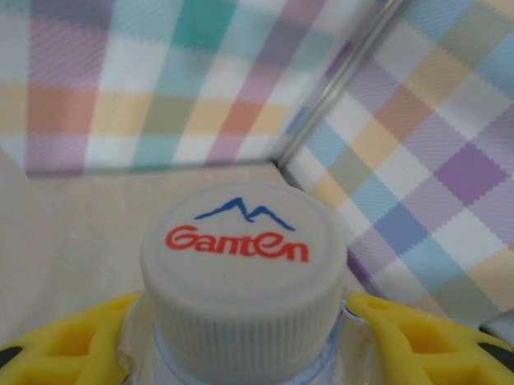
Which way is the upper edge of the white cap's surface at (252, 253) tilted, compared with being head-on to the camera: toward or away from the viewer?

away from the viewer

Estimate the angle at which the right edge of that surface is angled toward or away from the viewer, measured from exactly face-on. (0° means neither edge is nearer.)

0 degrees

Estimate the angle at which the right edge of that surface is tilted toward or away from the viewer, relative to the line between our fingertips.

0 degrees

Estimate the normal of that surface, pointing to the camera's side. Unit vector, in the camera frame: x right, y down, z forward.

(0.01, -0.80, -0.60)

